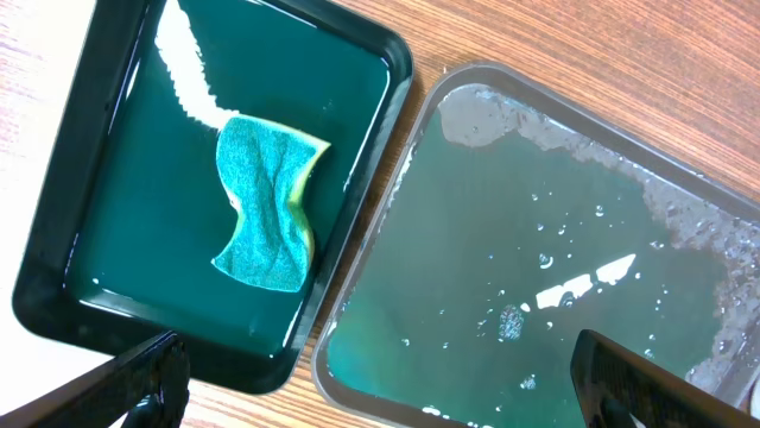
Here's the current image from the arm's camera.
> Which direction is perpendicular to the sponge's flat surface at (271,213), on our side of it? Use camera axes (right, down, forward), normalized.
(0.18, 0.20, -0.96)
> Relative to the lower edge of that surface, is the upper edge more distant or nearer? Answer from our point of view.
nearer
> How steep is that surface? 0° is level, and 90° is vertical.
4 degrees
